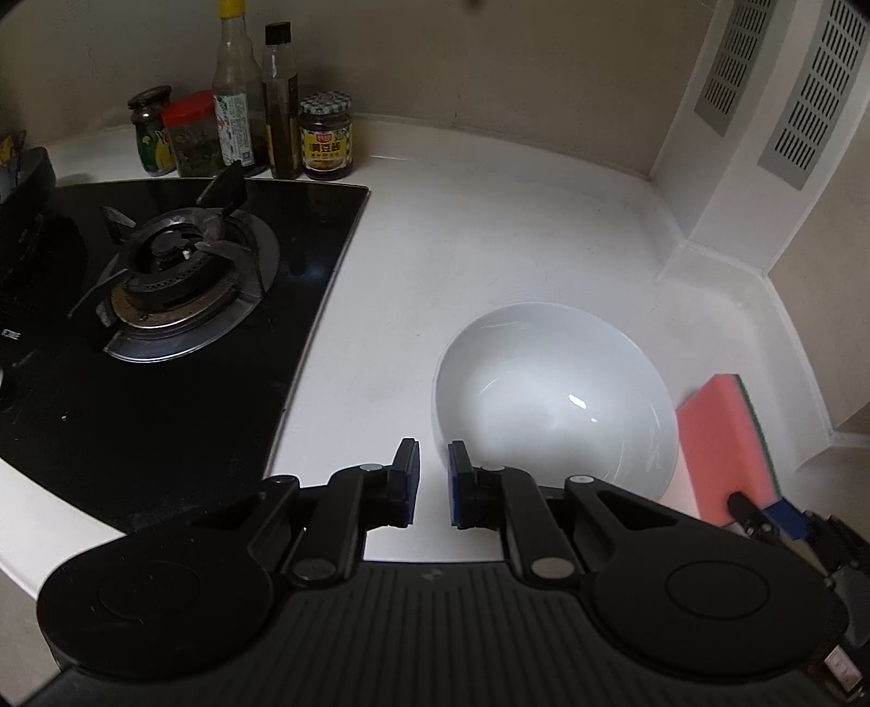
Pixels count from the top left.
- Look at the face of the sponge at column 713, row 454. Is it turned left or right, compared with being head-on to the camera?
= left
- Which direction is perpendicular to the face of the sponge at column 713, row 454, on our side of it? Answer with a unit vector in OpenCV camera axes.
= (-0.99, -0.04, -0.16)
